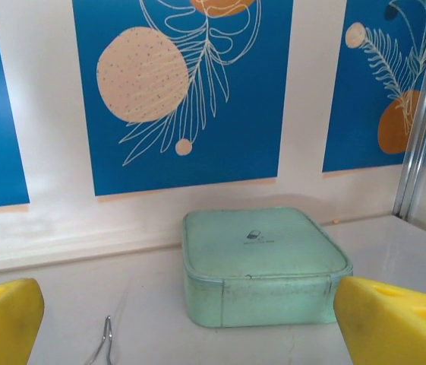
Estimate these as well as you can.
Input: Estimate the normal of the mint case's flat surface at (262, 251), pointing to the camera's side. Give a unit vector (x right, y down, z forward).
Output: (0.02, -0.93, -0.35)
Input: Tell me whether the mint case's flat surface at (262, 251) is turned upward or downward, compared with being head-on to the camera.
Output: Up
